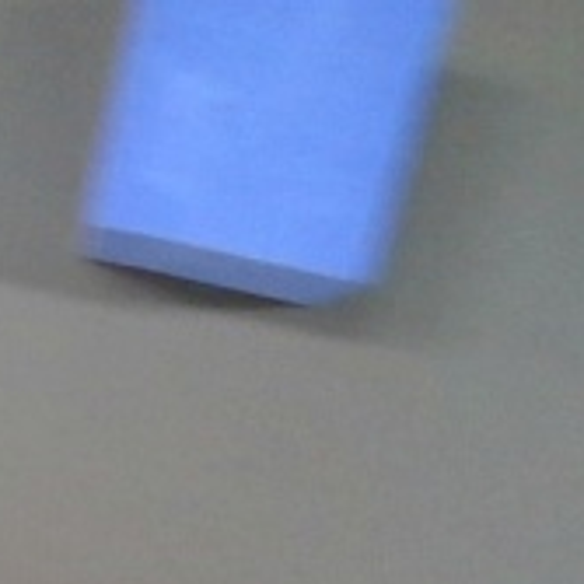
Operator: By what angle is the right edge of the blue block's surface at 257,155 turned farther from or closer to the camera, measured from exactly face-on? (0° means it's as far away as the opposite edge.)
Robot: farther from the camera by 13 degrees
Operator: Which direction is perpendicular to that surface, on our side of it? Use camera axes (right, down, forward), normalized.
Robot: [0.24, -0.06, -0.97]
